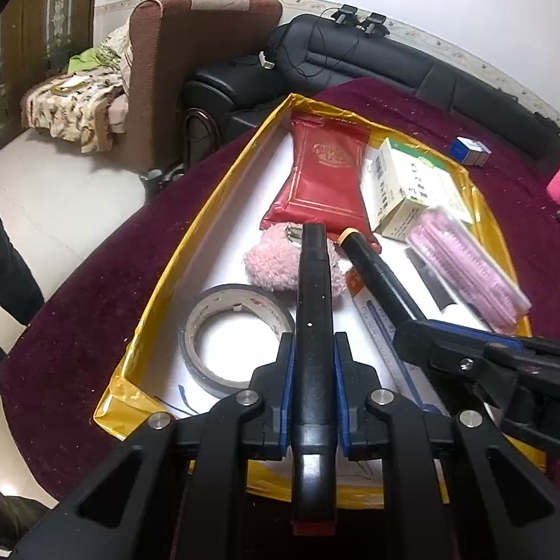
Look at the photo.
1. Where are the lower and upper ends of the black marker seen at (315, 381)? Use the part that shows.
(315, 535) and (315, 222)
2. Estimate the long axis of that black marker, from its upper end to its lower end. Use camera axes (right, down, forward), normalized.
(-0.09, 0.67, -0.74)
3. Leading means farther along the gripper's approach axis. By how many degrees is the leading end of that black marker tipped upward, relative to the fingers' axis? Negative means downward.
24
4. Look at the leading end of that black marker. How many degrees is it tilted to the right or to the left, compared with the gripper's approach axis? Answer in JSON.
{"direction": "none", "degrees": 0}
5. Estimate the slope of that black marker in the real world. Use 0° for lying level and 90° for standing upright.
12°
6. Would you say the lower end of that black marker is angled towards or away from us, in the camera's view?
Towards
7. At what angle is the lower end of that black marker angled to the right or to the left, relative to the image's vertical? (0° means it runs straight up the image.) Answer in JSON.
{"direction": "none", "degrees": 0}
